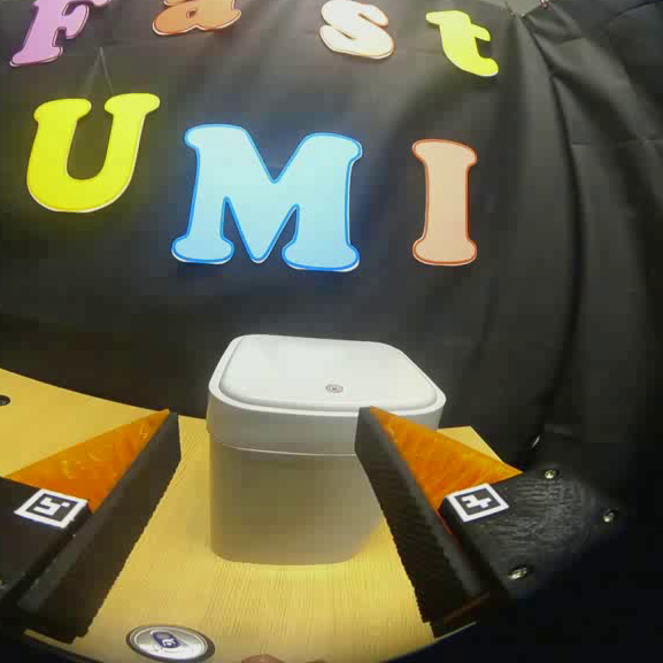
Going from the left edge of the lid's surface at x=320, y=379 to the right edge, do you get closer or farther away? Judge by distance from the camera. Farther away
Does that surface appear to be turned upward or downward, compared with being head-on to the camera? Upward
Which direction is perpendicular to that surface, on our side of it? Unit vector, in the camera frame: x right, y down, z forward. x=0.13, y=-0.95, z=-0.27
